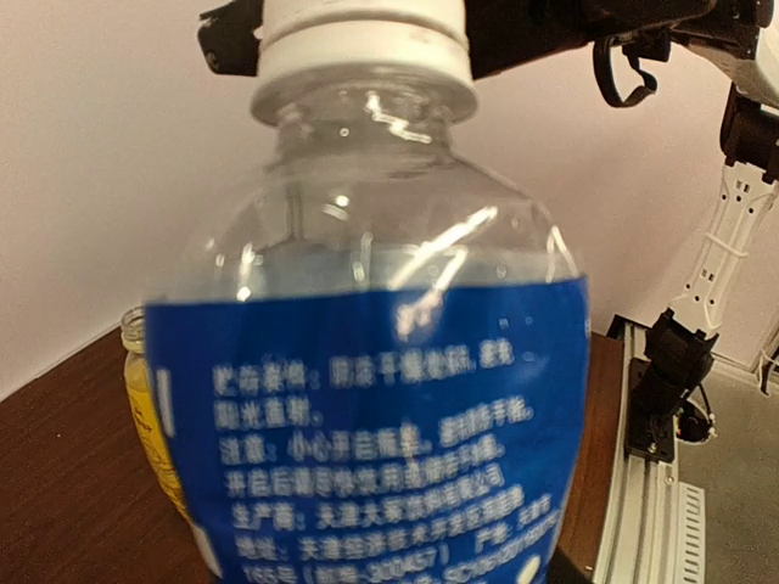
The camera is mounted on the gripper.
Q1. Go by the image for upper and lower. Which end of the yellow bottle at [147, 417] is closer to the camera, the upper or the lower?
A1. Upper.

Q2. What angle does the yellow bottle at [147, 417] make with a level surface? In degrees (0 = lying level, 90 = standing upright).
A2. 80°.

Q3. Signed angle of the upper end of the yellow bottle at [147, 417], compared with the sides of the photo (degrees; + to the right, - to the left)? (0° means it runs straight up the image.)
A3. -15

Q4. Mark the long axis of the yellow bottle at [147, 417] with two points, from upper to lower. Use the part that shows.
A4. [123, 310] and [182, 521]

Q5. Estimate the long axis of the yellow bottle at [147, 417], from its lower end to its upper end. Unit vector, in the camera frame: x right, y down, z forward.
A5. x=0.10, y=-0.93, z=-0.36

